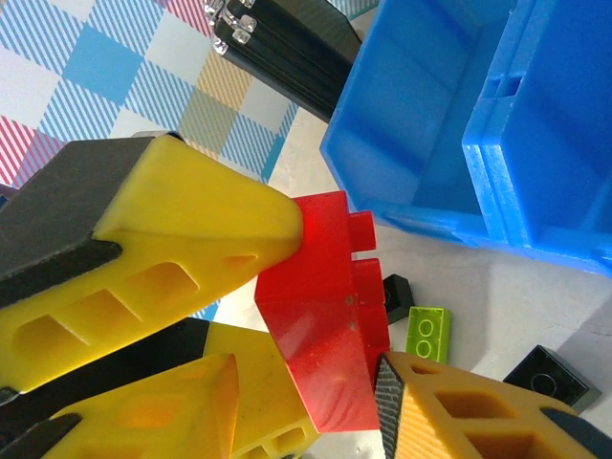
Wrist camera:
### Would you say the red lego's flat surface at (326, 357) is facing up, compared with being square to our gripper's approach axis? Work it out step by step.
Normal (right, down, forward): x=-0.06, y=0.64, z=-0.77
Fingers: x=-0.01, y=-0.44, z=0.90
Result: no

